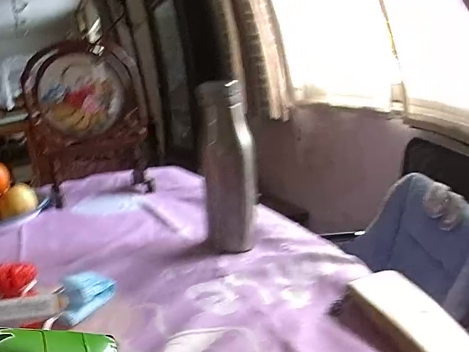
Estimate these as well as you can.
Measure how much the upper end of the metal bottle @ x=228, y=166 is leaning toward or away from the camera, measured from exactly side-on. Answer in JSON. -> {"direction": "toward", "degrees": 3}
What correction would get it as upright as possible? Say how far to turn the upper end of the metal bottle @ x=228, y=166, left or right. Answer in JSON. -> {"turn": "left", "degrees": 2}
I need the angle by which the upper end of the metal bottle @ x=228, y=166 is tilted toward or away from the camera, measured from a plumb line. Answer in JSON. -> {"direction": "away", "degrees": 6}
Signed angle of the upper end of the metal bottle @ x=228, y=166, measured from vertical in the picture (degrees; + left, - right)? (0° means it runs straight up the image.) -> 3
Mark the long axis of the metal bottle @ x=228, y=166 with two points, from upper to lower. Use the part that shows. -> x=219, y=80 and x=228, y=252
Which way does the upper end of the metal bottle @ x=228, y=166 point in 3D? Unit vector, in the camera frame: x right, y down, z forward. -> (0.00, -1.00, -0.08)
